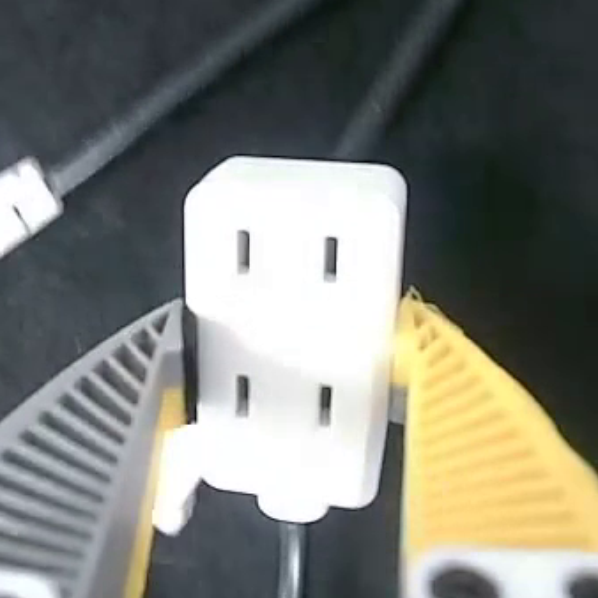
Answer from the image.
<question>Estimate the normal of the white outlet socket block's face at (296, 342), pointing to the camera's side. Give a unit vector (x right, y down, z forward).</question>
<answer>(-0.14, 0.32, -0.94)</answer>
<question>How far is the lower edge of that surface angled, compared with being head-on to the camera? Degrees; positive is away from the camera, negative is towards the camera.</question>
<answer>22</answer>
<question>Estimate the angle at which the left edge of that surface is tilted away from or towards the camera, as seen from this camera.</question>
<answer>9° away</answer>
